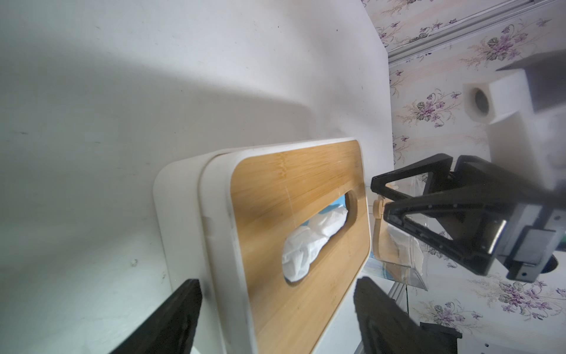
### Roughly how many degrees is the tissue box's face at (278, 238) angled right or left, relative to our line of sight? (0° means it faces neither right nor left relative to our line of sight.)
51 degrees right

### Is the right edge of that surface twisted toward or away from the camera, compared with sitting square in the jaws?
away from the camera

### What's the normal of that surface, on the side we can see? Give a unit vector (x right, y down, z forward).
[0.79, -0.05, -0.61]

